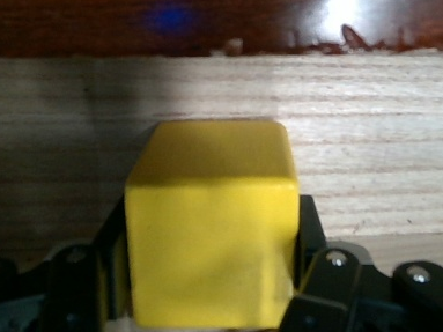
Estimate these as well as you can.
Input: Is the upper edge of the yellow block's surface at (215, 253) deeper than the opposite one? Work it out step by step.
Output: Normal (right, down, forward): [-0.04, 0.39, -0.92]
Result: no
